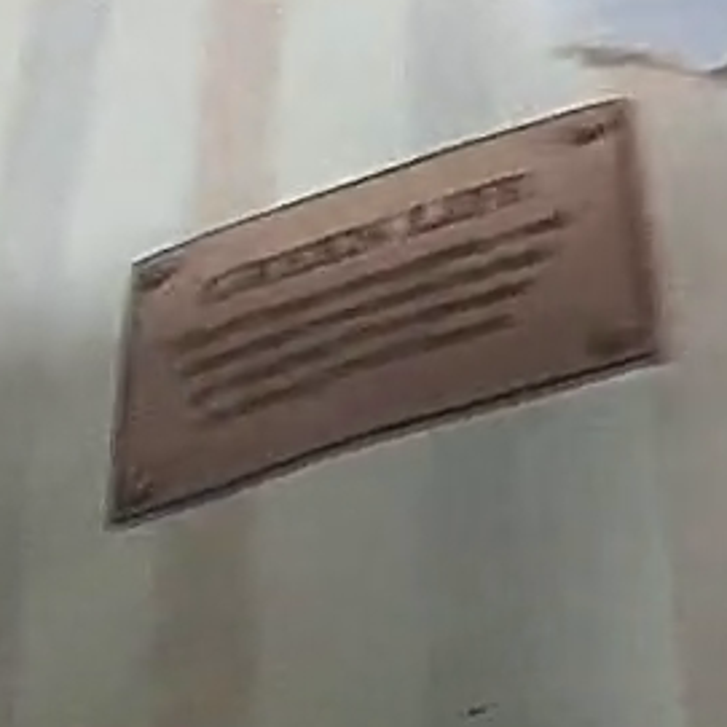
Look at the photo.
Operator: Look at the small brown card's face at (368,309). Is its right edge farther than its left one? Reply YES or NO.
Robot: NO
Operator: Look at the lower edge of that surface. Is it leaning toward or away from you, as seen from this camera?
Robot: Toward me.
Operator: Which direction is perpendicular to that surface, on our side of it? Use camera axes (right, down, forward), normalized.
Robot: (-0.40, -0.59, -0.70)
